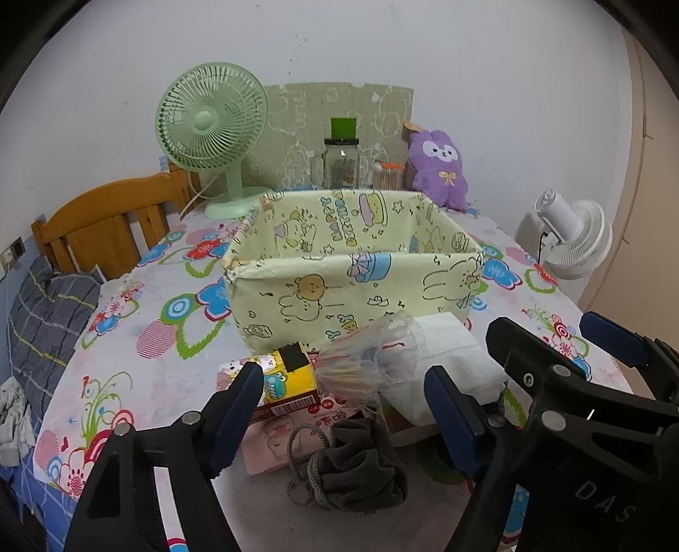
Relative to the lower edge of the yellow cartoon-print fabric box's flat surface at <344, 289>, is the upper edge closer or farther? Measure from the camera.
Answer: Closer
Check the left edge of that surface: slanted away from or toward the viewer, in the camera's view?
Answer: Toward
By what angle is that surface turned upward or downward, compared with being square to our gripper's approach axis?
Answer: Down by 26 degrees
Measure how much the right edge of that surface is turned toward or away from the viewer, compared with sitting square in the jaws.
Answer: Away by 7 degrees
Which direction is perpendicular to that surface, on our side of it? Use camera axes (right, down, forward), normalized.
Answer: [0.11, 0.59, -0.80]
